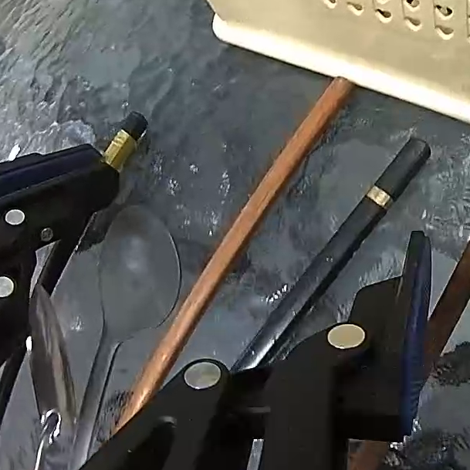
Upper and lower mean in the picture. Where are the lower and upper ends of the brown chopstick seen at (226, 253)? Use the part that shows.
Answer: (123, 431) and (347, 80)
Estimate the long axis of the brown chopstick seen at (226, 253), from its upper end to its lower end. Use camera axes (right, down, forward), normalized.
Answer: [-0.57, 0.82, 0.01]
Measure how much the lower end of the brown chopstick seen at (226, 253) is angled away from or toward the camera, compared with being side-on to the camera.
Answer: Away from the camera by 3 degrees.
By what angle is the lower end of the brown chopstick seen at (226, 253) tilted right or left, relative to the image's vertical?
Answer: Left by 33 degrees.
